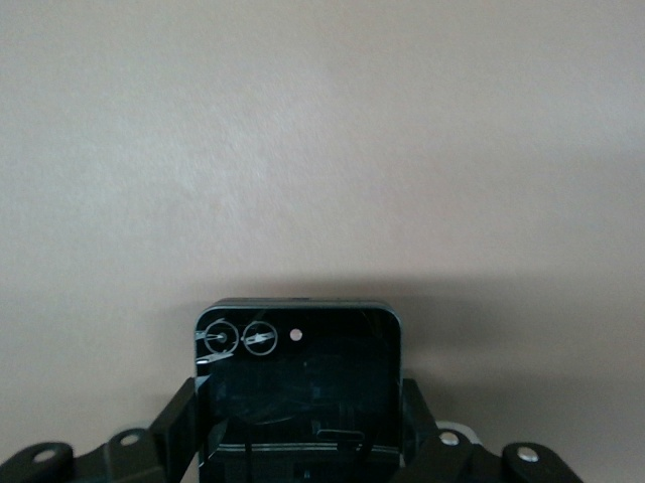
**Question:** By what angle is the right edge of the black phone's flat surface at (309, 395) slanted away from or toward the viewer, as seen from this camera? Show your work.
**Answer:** Normal (right, down, forward): [0.01, -0.01, -1.00]
Result: 1° toward the viewer

